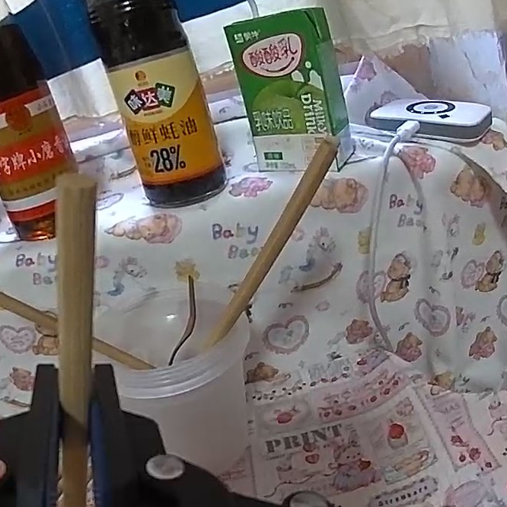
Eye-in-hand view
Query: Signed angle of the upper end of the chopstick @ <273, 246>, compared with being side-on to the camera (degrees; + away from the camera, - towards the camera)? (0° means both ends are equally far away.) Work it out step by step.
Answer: Ends: upper <333, 136>; lower <206, 353>
Axis, lower to upper (right, down, forward): (0.44, -0.74, -0.50)
Result: -31
